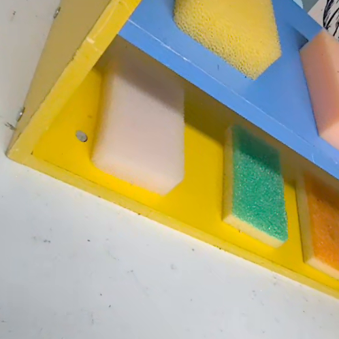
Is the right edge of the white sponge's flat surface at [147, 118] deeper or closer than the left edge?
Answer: deeper
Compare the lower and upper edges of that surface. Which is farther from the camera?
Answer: upper
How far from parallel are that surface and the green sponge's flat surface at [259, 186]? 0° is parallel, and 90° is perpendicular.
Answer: 1 degree
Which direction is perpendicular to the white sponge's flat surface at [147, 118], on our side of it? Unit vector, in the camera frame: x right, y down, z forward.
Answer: x=0.54, y=-0.51, z=-0.67
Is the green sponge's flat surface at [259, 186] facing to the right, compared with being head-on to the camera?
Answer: yes
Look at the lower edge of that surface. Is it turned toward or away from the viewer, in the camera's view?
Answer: toward
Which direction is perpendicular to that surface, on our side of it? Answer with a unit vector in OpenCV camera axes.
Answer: x=0.52, y=-0.52, z=-0.67
